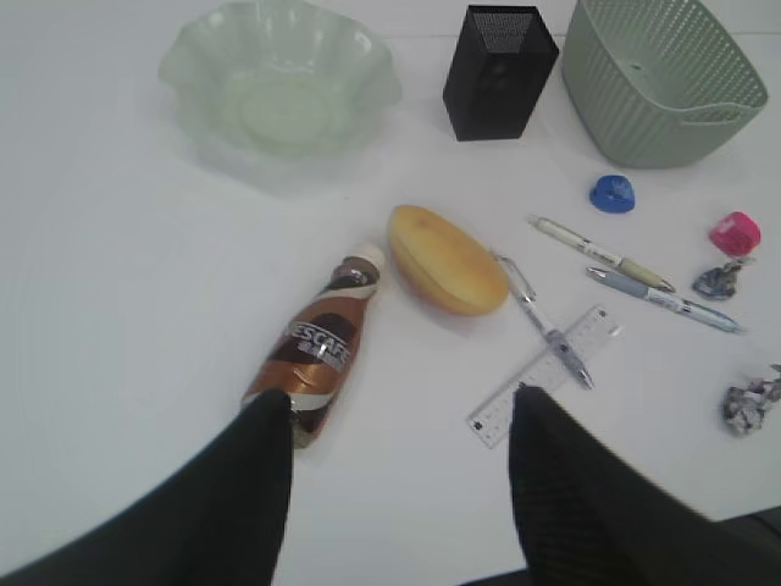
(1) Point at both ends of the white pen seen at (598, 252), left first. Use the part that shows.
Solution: (528, 218) and (674, 290)
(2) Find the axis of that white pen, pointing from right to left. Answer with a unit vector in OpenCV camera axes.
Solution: x=-0.87, y=-0.48, z=0.16
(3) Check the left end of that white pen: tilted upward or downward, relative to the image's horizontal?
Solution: upward
